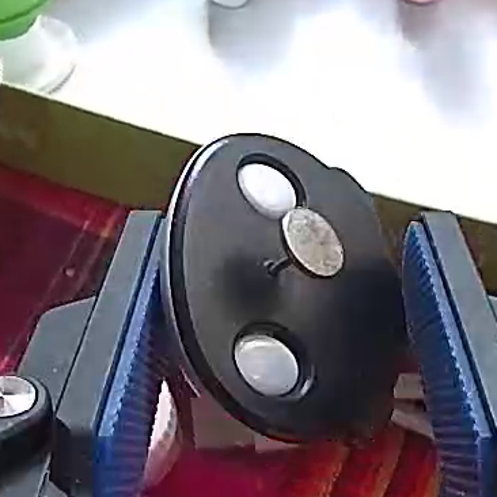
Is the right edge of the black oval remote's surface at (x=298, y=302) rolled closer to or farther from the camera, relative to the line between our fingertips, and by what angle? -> 27 degrees farther from the camera
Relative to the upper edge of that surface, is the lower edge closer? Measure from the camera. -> yes
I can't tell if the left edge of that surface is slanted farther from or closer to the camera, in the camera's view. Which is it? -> closer to the camera
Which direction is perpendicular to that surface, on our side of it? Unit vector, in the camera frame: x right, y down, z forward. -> x=0.43, y=-0.34, z=-0.84
